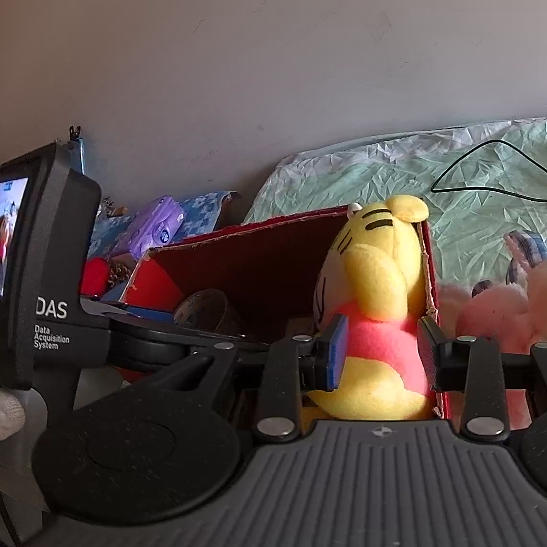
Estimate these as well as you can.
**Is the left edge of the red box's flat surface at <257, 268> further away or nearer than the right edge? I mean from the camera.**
further away

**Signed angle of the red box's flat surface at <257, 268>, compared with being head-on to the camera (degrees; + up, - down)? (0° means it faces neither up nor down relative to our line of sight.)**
-47

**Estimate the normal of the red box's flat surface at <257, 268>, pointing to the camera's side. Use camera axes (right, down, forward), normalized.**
(-0.24, 0.71, -0.67)

